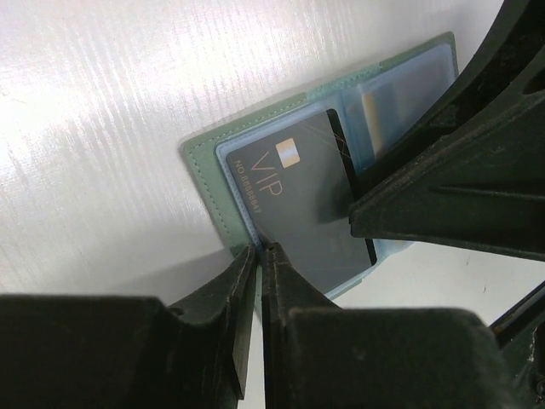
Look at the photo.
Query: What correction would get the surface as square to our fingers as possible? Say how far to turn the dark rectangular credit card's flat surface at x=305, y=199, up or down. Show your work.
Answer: Normal (right, down, forward): x=0.39, y=0.15, z=-0.91
Fingers: x=0.00, y=-0.76, z=0.65
Result: turn it down by 40°
